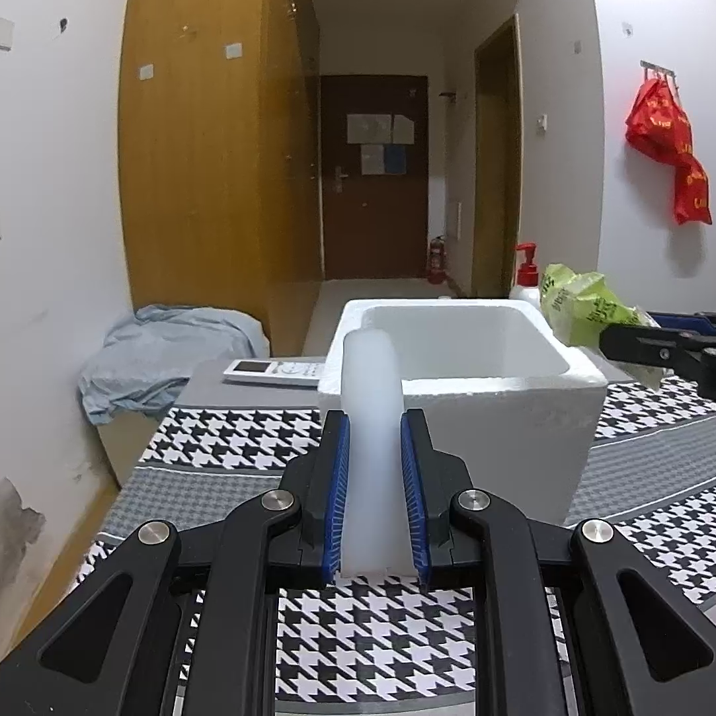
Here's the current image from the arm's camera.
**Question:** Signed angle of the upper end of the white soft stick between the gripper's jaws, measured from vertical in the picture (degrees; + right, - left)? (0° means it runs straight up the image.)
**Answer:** -3

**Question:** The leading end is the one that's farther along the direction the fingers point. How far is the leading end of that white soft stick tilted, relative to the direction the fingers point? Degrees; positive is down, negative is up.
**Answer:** -25

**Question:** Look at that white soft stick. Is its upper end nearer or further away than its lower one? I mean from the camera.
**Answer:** Further away

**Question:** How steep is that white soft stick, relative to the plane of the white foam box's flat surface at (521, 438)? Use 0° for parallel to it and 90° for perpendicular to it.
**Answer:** 68°

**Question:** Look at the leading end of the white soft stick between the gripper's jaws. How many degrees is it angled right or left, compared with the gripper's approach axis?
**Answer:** Left by 2°

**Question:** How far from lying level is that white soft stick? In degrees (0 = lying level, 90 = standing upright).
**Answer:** 21°

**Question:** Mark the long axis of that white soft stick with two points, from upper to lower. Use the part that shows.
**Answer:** (369, 329) and (381, 576)

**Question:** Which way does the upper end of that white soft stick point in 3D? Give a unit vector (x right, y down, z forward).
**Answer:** [-0.01, -0.72, 0.70]

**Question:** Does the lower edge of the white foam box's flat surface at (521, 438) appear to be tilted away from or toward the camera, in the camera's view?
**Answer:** Away from the camera

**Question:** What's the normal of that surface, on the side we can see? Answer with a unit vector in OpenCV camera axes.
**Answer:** [-0.07, 0.41, -0.91]

